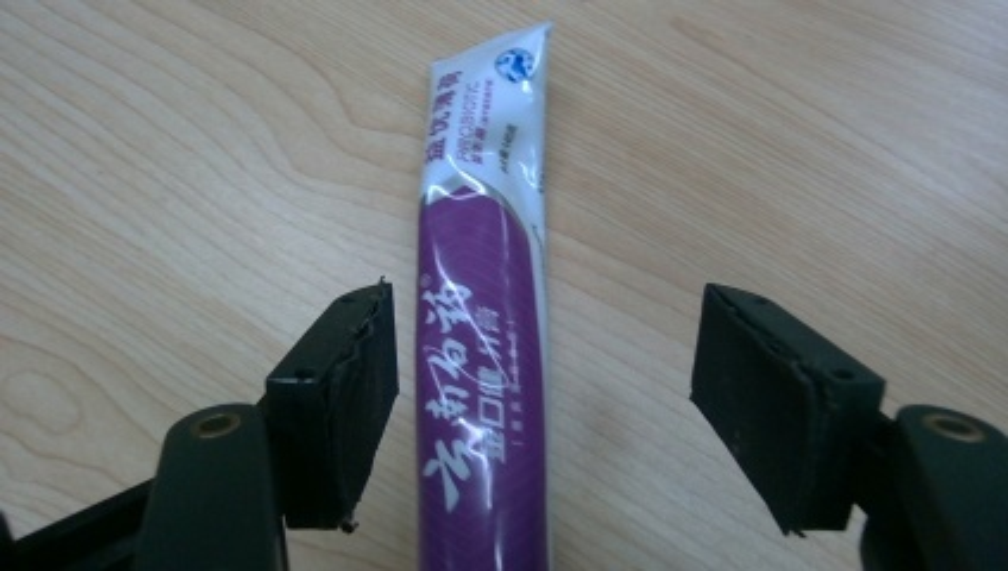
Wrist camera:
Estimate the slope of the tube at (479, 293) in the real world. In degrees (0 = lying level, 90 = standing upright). 2 degrees.
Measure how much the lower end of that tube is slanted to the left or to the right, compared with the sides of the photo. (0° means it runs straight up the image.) To the left by 1 degree.
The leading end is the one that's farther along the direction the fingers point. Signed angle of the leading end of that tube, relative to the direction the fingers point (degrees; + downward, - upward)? -49
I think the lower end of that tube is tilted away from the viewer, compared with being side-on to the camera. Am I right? No.
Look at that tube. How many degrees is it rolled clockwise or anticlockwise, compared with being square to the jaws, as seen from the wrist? 0 degrees.
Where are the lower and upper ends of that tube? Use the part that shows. (475, 570) and (484, 20)
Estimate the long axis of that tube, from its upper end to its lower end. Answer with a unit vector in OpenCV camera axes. x=0.00, y=0.92, z=-0.39
